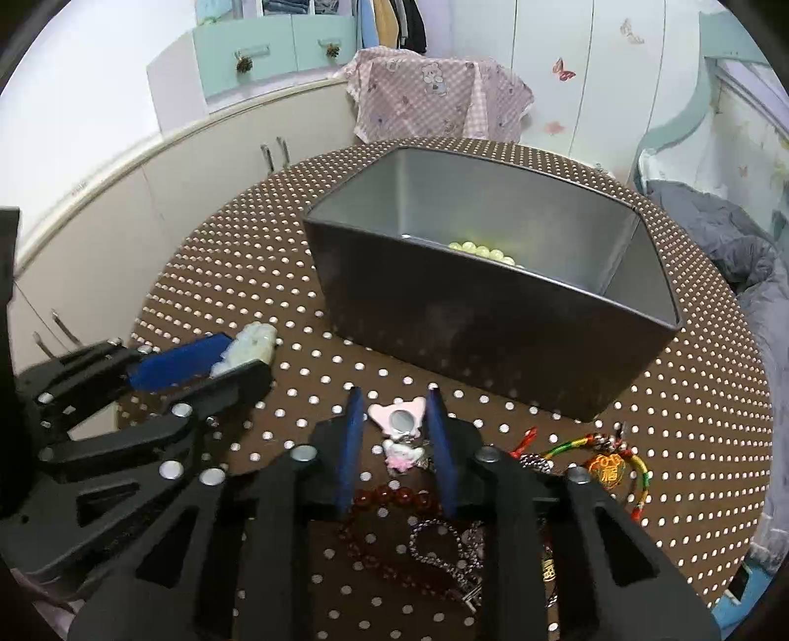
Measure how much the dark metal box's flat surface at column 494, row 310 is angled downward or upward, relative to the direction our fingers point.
36 degrees down

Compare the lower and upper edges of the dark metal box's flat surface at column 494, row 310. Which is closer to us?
upper

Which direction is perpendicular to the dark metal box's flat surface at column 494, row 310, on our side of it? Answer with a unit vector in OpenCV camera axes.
[-0.42, 0.70, -0.58]

